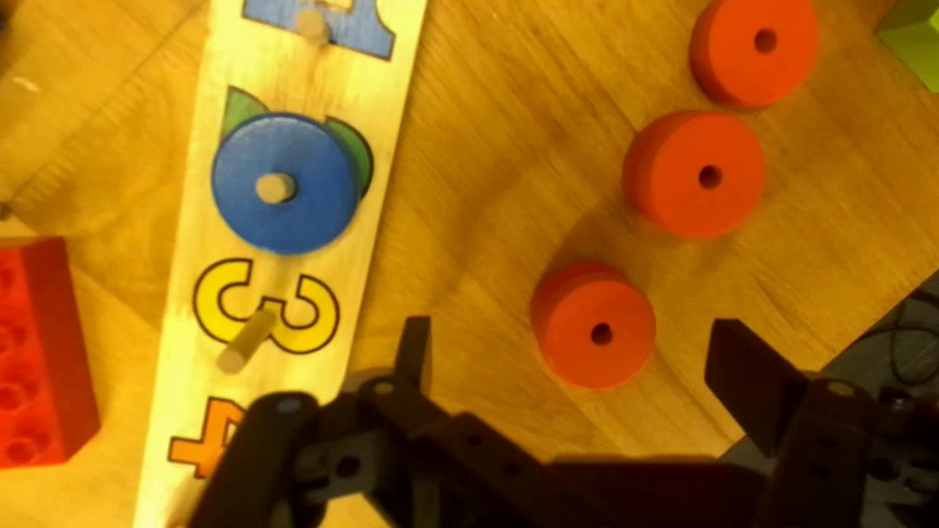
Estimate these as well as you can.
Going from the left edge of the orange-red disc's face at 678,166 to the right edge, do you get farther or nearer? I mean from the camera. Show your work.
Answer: Normal (right, down, forward): [0.09, 0.22, -0.97]
Result: farther
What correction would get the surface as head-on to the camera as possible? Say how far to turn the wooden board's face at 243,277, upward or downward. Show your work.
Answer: Normal (right, down, forward): [0.12, 0.22, -0.97]
Result: turn it 15 degrees upward
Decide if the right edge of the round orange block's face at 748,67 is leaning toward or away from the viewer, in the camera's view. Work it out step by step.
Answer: Normal (right, down, forward): [0.09, 0.22, -0.97]
Result: away from the viewer
